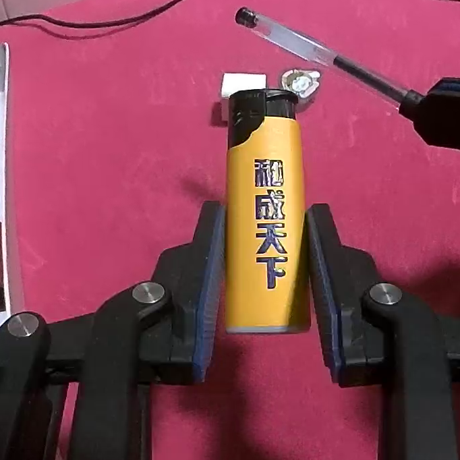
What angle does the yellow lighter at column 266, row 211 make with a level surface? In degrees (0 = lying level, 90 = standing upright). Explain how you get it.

Ends: lower column 269, row 332; upper column 262, row 89
Axis, upper to lower (right, down, forward): (-0.01, 0.96, -0.28)
Up: (-0.03, -0.56, -0.83)
Result: 18°

